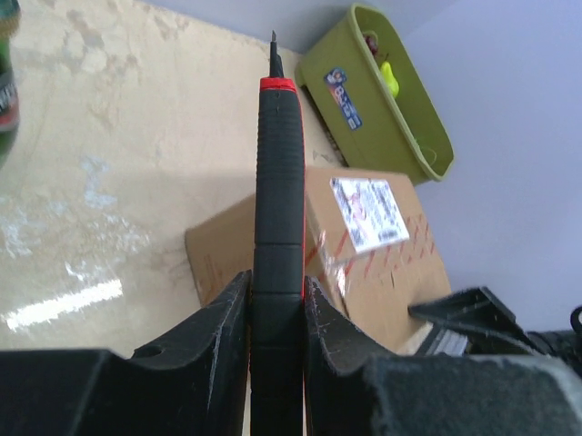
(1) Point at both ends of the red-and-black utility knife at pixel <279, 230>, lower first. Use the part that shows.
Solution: <279, 435> and <281, 32>
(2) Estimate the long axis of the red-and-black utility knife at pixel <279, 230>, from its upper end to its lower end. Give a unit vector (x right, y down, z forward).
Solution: [0.00, 0.99, -0.14]
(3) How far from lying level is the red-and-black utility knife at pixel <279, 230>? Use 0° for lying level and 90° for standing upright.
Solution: 14°.
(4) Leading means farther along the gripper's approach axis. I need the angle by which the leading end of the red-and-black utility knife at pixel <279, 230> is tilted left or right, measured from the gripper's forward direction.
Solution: 0°.
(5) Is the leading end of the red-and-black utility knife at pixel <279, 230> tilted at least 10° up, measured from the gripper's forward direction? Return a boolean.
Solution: True
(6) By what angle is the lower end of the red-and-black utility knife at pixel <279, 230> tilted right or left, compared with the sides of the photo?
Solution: 0°.
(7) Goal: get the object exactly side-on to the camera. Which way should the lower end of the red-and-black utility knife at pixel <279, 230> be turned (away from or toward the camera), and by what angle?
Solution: Turn it 8° away from the camera.
